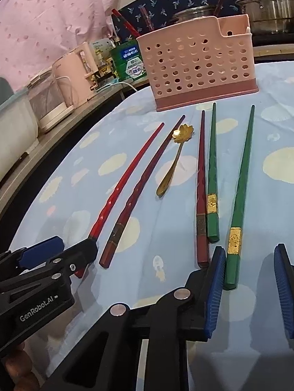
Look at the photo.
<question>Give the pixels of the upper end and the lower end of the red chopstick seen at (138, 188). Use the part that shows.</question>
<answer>(184, 115) and (102, 267)</answer>
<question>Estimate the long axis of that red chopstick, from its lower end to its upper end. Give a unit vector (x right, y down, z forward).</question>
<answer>x=0.36, y=-0.71, z=0.60</answer>
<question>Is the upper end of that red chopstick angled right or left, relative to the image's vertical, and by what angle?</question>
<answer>right by 28 degrees</answer>
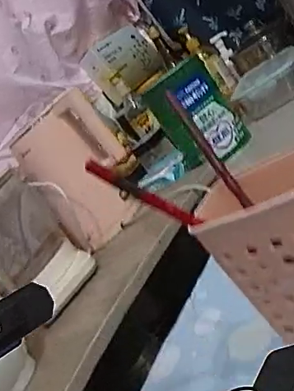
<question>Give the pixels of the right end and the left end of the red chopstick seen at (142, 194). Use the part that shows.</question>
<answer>(199, 224) and (86, 163)</answer>
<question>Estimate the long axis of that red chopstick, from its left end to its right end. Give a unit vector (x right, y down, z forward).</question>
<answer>x=0.89, y=0.45, z=0.08</answer>
